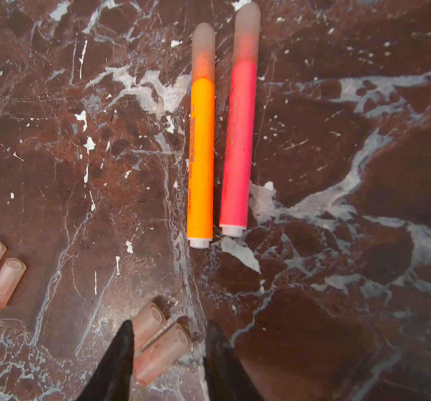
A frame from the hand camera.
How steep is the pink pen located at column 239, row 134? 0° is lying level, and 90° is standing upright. 0 deg
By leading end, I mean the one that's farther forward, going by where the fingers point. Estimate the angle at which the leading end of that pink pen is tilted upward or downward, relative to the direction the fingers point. up by 58 deg
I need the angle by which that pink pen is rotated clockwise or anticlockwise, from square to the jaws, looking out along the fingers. clockwise by 7 deg
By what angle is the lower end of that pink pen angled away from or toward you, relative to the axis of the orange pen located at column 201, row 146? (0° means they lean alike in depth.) 0 deg
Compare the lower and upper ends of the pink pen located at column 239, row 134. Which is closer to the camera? lower
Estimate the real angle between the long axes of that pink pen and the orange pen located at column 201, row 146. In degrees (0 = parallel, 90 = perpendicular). 4 deg
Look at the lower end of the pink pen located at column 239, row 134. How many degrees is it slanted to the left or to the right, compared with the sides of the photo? left by 4 deg
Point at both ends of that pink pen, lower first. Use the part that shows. column 232, row 236 and column 248, row 3
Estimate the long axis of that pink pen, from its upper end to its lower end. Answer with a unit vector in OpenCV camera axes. (-0.08, 0.99, -0.11)
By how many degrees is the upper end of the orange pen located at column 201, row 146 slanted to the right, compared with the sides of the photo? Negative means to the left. 2
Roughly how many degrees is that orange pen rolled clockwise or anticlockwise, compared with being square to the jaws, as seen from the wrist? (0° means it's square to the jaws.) clockwise by 3 deg
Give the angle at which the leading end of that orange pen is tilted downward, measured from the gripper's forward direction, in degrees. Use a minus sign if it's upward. -57
